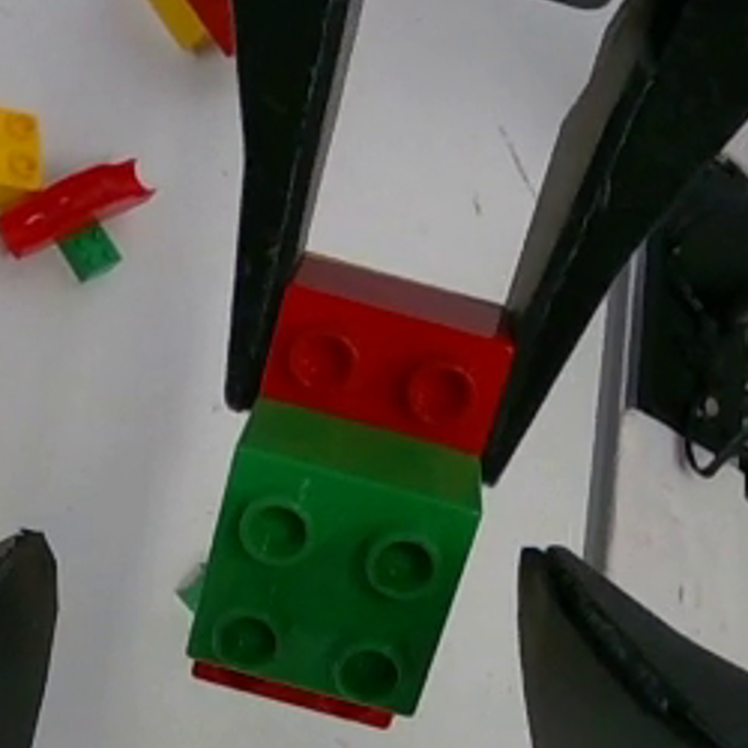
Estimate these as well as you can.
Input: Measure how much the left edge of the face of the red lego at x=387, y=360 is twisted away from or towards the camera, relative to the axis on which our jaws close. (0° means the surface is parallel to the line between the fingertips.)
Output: 4 deg away
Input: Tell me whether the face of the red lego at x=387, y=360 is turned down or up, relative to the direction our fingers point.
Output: Up
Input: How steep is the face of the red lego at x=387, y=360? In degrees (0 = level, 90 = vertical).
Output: 51 deg
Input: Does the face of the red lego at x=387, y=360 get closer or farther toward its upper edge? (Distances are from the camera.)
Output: Closer
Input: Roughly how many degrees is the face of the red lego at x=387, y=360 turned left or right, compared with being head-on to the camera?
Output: 1 deg left
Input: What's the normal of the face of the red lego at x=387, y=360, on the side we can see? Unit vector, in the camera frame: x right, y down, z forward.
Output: (-0.03, 0.21, -0.98)
